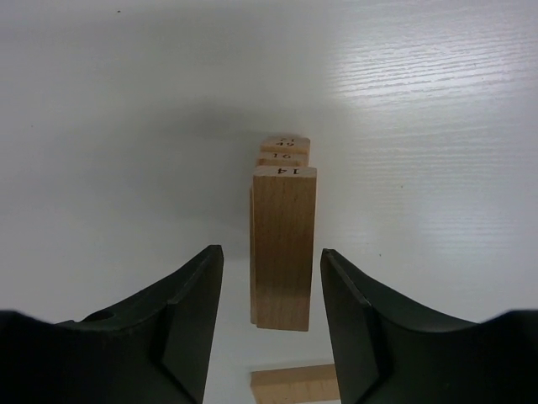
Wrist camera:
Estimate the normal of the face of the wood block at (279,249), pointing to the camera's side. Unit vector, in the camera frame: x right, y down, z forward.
x=-0.13, y=0.41, z=-0.90
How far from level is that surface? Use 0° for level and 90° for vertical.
3 degrees
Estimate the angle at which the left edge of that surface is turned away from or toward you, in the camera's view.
away from me by 7 degrees
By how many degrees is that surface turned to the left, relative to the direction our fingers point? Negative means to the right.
8
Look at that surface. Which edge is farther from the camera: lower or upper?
the lower edge
